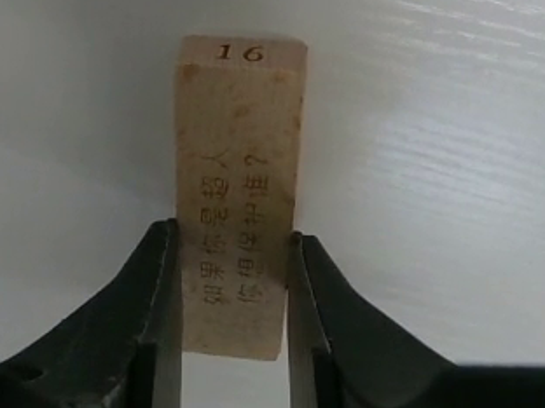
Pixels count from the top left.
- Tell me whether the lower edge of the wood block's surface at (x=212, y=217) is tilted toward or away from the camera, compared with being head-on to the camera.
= Away
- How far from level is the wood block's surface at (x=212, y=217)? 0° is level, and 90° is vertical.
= 2°
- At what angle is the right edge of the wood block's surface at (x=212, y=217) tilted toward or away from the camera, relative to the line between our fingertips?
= 4° toward
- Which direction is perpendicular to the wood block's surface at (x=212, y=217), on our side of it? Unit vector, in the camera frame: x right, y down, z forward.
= [-0.03, 0.55, -0.83]
